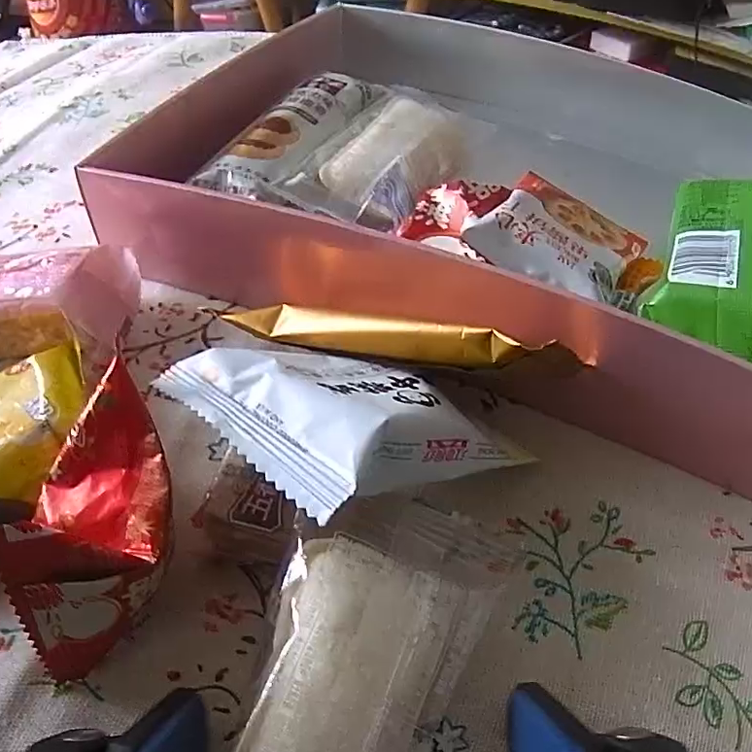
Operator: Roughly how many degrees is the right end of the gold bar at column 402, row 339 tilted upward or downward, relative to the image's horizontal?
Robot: Down by 7 degrees.
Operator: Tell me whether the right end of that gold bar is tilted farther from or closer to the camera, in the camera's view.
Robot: Closer.
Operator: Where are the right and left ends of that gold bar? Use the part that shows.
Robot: column 582, row 366 and column 221, row 320
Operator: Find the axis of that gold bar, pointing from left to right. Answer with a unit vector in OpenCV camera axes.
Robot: x=0.86, y=0.13, z=-0.50
